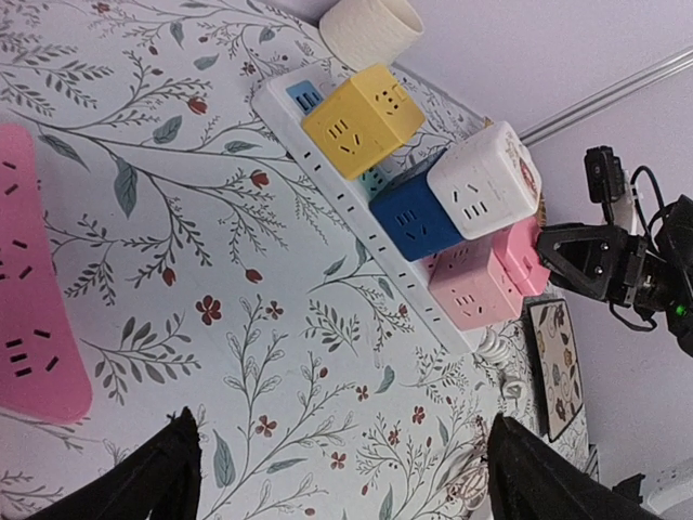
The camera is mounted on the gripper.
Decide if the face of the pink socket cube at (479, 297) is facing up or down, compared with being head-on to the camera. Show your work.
Normal (right, down, forward): (-0.40, 0.65, -0.65)
Result: Down.
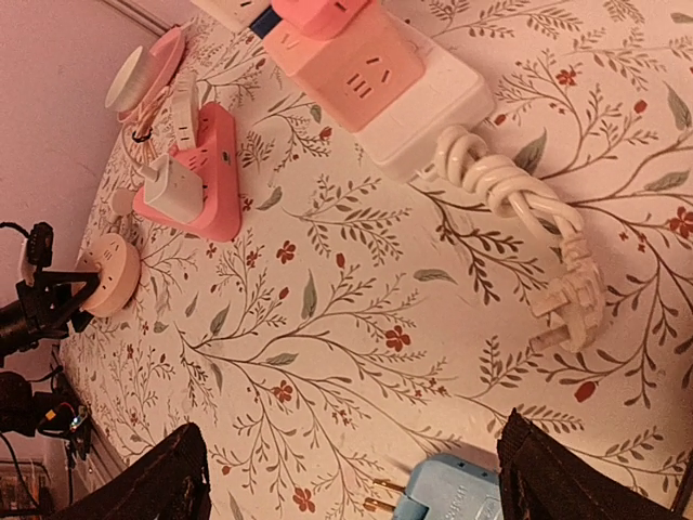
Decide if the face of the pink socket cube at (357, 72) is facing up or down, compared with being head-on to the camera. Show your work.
Normal (right, down, forward): (0.41, 0.76, -0.51)
Result: Down.
